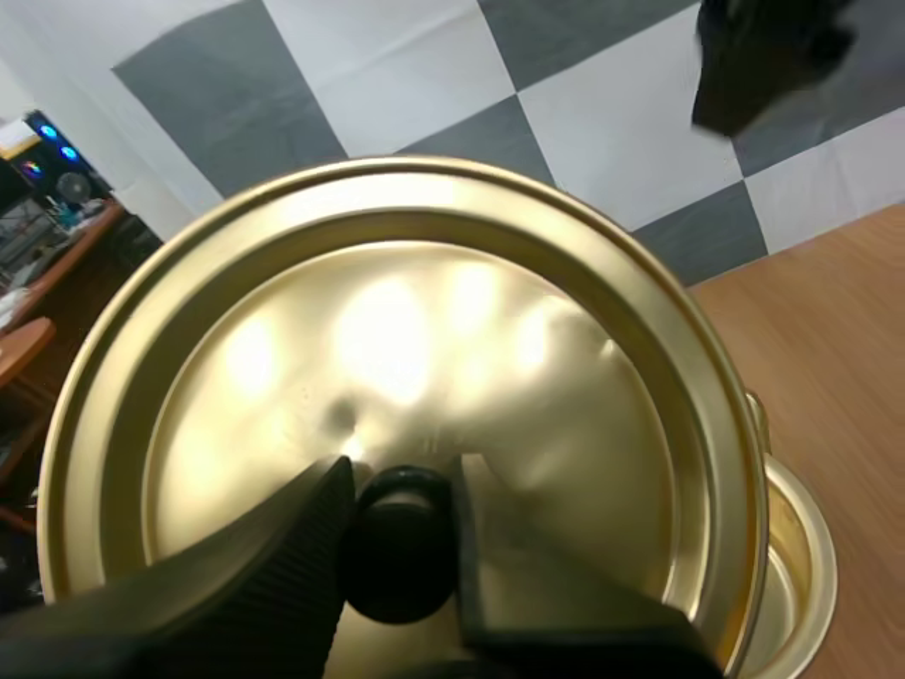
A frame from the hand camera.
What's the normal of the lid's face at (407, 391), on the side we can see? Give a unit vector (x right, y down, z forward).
x=-0.04, y=-0.10, z=-0.99
